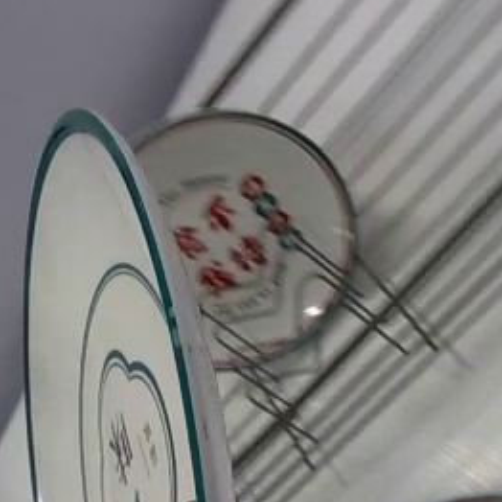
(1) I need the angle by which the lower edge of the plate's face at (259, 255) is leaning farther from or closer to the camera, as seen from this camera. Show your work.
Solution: Normal (right, down, forward): x=0.04, y=0.25, z=-0.97
Result: farther from the camera by 15 degrees
